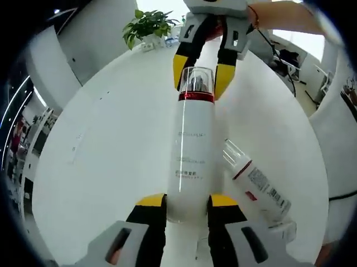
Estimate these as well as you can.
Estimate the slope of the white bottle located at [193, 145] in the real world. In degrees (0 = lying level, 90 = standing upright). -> 20°
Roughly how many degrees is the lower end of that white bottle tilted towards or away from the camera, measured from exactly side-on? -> towards the camera by 15°
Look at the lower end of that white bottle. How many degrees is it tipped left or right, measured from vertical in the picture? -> left by 3°
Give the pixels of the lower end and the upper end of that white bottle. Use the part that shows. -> [187, 223] and [195, 67]
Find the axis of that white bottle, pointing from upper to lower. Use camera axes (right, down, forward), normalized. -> x=-0.08, y=0.96, z=-0.25
